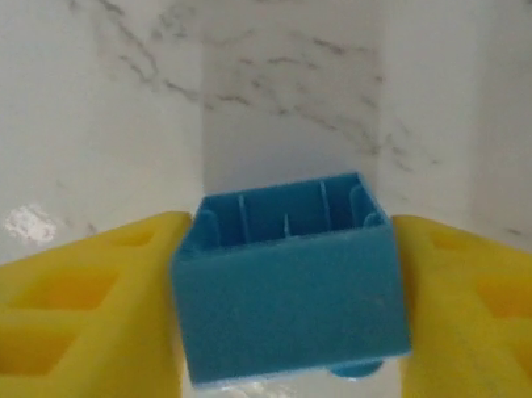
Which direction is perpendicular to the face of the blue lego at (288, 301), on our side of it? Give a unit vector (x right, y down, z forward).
(-0.02, 0.18, -0.98)
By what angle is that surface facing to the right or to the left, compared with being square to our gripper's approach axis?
2 degrees to the right
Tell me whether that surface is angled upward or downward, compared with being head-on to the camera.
Downward
